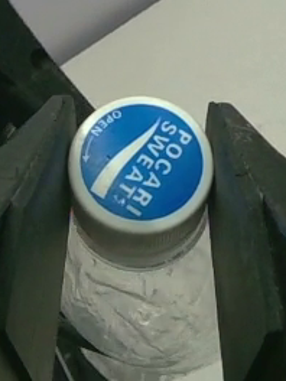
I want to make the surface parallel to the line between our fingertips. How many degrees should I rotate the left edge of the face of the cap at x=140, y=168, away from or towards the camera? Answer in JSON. {"turn": "away", "degrees": 1}
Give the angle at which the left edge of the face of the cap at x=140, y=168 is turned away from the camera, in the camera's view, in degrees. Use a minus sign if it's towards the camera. 0
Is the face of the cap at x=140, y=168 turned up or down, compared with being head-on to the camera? up
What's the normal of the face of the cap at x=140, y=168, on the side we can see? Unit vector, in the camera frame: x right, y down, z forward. x=0.00, y=-0.32, z=-0.95
